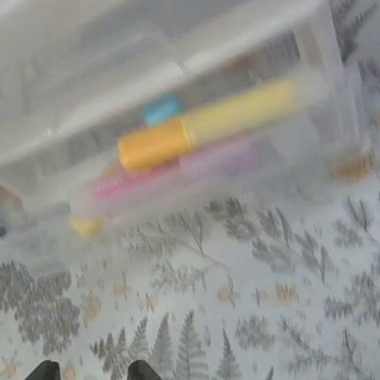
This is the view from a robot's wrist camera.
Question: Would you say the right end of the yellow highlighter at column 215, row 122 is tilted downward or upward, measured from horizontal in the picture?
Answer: up

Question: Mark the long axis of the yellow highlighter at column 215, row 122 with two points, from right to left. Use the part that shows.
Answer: column 322, row 80 and column 119, row 160

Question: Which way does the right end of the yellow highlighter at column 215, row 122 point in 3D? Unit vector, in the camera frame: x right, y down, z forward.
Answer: (0.94, -0.34, 0.02)

